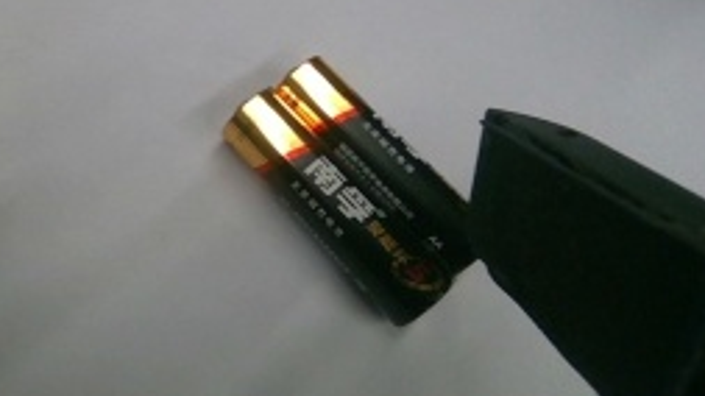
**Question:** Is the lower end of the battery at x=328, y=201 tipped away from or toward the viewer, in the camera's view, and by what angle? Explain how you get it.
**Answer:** Ends: lower x=429, y=306; upper x=240, y=107
Axis, upper to lower (right, down, forward): (0.68, 0.73, 0.00)
Result: 1 degree toward

